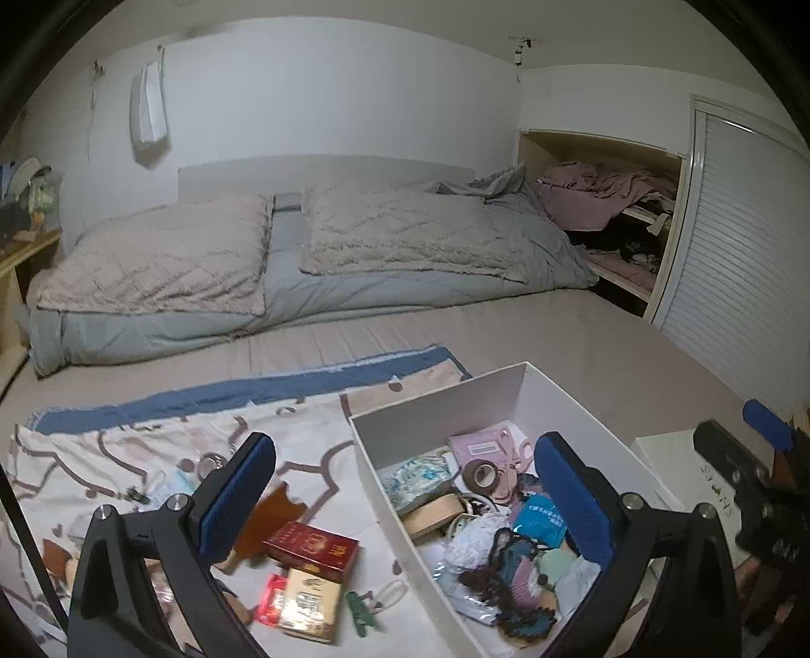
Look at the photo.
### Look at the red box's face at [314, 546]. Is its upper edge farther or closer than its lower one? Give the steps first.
Normal (right, down, forward): [0.16, -0.99, -0.02]
Result: Farther.

